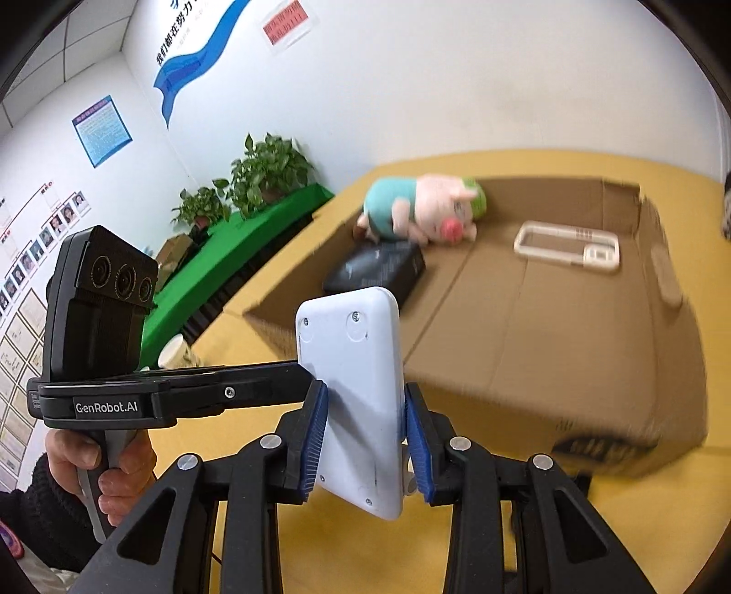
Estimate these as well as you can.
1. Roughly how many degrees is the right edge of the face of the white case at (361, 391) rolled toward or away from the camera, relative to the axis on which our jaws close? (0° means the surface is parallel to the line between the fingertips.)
toward by 41°
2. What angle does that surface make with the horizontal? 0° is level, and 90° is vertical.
47°
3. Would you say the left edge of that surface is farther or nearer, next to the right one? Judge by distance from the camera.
farther
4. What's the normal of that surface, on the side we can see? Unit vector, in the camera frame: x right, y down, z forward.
[-0.65, 0.02, -0.76]
